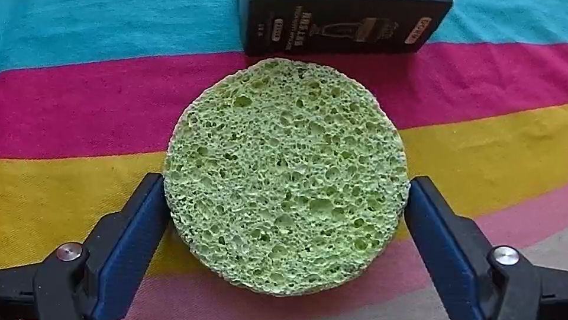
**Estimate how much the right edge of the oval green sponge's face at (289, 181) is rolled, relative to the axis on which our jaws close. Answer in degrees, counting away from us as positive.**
2

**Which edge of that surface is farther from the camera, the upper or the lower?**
Upper

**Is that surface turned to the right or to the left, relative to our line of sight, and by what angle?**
Right by 3°

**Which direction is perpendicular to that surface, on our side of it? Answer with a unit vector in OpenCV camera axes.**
[0.04, -0.27, -0.96]

